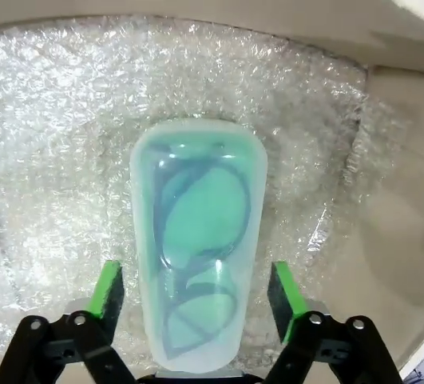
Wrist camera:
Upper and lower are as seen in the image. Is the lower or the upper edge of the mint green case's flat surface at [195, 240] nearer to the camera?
The upper edge.

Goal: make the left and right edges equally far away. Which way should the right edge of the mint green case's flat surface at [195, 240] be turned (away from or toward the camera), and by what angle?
Turn it toward the camera by 4 degrees.

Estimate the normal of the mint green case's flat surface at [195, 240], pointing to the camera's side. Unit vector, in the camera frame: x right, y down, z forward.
(0.11, 0.32, -0.94)

